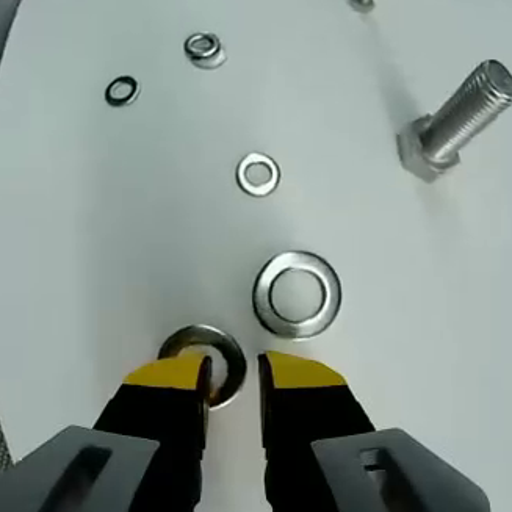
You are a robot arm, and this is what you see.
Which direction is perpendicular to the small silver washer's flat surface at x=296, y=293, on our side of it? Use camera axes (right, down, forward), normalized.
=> x=0.05, y=-0.14, z=-0.99
